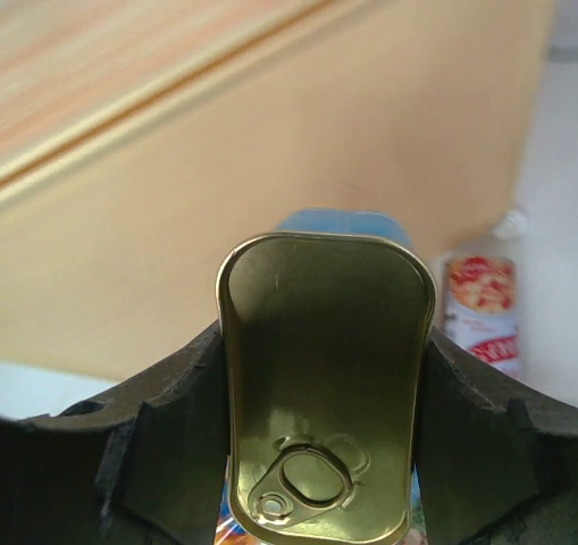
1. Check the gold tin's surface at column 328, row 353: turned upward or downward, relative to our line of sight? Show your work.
Normal (right, down, forward): x=-0.16, y=0.25, z=-0.96
Result: Downward
